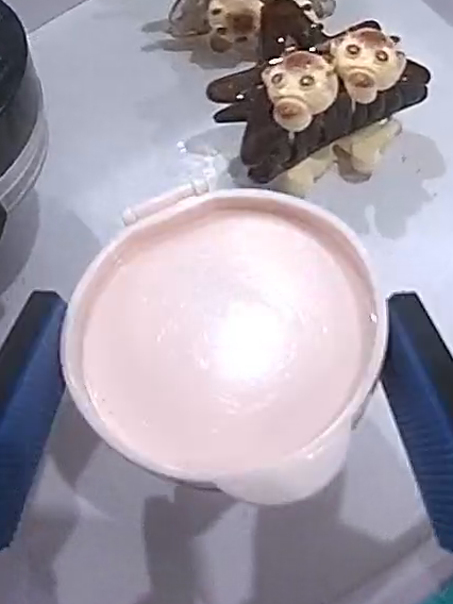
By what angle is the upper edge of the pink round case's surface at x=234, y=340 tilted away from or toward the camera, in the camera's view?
Away from the camera by 24°
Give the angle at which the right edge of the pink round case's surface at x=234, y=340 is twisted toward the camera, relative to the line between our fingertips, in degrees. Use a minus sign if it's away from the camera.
6
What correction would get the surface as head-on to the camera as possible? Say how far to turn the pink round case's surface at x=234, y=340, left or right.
Turn it right by 5°
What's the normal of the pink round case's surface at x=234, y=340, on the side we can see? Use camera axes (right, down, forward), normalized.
[-0.09, -0.47, -0.88]
